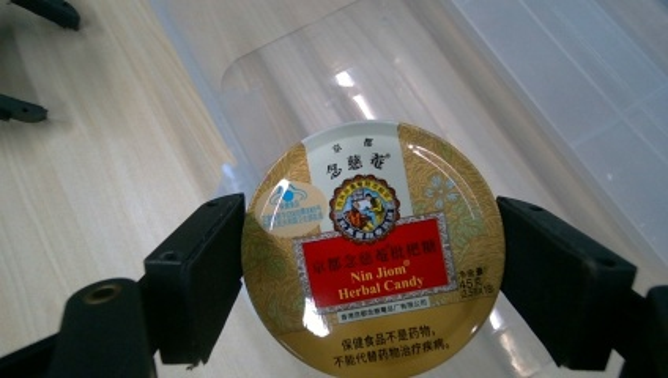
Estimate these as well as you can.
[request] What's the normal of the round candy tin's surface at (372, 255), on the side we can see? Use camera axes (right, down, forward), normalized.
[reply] [-0.02, -0.04, -1.00]
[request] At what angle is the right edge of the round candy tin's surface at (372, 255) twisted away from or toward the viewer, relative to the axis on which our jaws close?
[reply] 2° toward the viewer.
